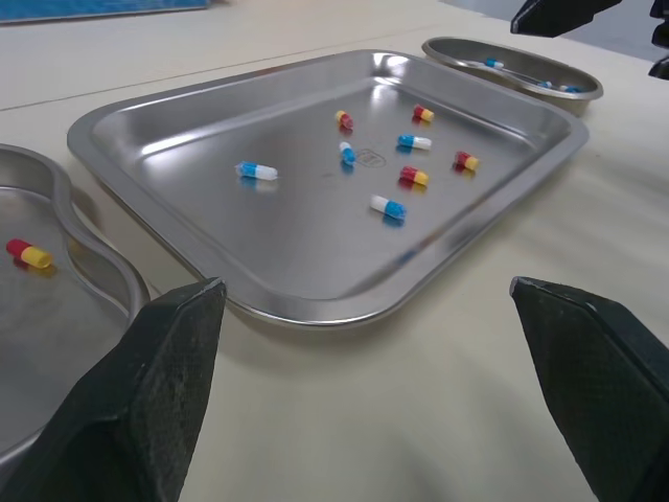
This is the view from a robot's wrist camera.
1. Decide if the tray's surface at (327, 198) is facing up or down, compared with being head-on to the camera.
up
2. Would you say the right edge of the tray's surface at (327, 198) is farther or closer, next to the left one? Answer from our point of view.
farther
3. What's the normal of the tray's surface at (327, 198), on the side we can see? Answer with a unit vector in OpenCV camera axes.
(0.11, -0.74, -0.66)
